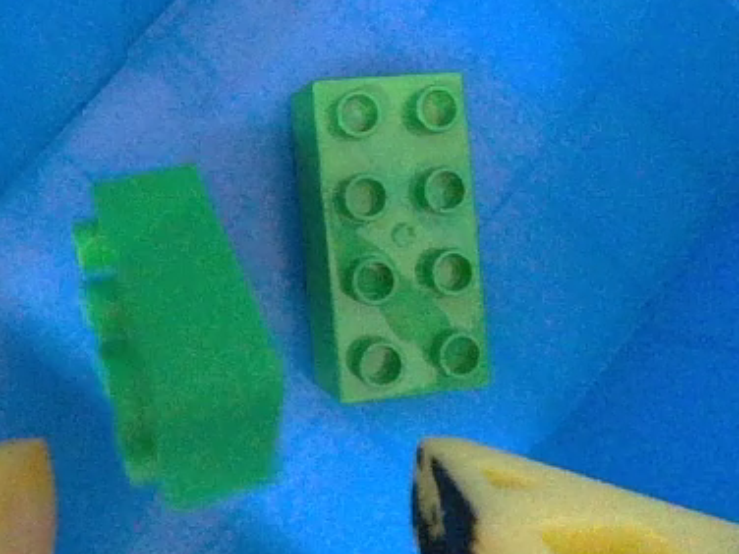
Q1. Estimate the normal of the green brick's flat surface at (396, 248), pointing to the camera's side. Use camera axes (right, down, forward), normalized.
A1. [0.34, 0.06, -0.94]

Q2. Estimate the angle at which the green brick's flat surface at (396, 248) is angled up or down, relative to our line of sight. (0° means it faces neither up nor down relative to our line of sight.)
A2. 1° down.

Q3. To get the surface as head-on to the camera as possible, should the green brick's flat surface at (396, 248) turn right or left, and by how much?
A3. Turn it 22° left.

